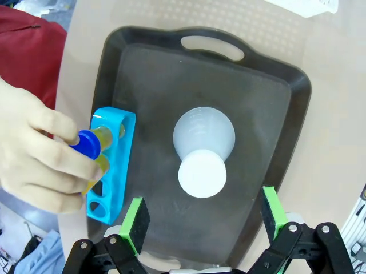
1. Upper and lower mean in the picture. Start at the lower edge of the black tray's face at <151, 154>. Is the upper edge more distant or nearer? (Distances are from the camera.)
Nearer.
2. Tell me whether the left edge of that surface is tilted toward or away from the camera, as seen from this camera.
Away.
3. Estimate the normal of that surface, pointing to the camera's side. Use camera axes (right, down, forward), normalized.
[-0.11, 0.24, -0.97]
